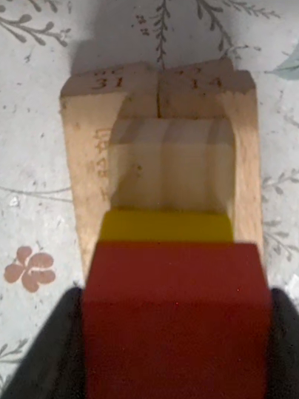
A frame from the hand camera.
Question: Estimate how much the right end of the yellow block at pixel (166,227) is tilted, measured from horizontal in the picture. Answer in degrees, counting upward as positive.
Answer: -2

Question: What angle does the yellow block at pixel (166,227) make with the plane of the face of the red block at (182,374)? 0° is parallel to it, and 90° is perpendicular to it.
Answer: 4°

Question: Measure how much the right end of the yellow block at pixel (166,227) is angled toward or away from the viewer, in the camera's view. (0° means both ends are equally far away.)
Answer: 4° toward the viewer

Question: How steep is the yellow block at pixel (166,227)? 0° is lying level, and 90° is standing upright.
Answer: 2°

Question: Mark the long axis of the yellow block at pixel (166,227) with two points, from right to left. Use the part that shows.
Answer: (232,229) and (99,224)

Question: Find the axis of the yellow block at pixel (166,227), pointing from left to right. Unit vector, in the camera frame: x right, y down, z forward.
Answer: [0.99, 0.04, -0.10]

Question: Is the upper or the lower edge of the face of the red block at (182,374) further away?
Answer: The lower edge

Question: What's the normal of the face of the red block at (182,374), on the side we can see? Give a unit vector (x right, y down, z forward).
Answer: [-0.03, 0.38, -0.92]

